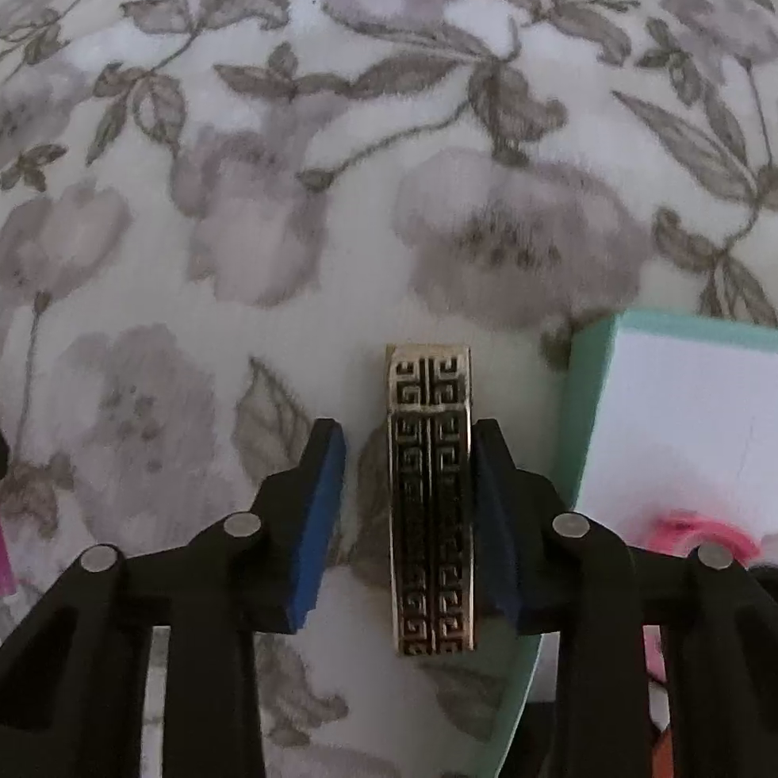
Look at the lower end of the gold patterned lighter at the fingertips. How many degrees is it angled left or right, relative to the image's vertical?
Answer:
Right by 3°.
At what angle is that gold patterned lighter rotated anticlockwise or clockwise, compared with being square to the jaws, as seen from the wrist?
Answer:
Anticlockwise by 4°.
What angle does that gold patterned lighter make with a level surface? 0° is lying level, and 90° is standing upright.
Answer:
1°.
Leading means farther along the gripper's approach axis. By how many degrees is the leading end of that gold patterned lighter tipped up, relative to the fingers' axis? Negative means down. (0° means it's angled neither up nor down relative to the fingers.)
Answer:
62
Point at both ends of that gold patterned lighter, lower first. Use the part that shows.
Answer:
(440, 653) and (424, 343)
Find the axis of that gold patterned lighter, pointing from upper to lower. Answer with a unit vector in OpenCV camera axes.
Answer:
(0.05, 1.00, -0.07)
